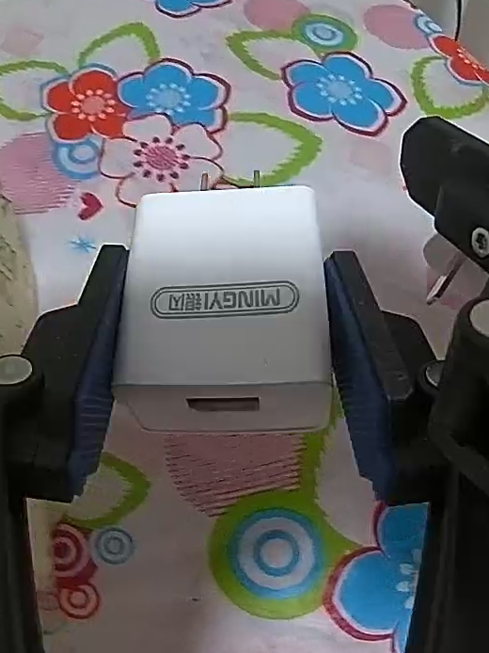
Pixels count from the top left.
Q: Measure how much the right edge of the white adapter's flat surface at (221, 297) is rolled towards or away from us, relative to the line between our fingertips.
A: Towards us by 7°.
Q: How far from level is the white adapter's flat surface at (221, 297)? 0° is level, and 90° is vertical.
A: 8°.
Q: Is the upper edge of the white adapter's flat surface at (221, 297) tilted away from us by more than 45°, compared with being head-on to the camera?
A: No.
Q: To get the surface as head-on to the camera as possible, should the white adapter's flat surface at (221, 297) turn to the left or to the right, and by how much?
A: Turn it to the right by 6°.
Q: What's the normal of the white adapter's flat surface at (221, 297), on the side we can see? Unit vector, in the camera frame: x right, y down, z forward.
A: (-0.07, -0.39, -0.92)
